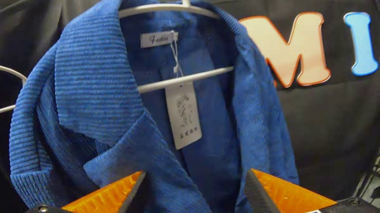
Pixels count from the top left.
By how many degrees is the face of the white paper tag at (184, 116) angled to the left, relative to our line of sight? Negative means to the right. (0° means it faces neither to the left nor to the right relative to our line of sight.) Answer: -43
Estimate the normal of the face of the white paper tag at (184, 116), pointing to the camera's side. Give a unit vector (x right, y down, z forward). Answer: x=0.70, y=0.06, z=-0.71
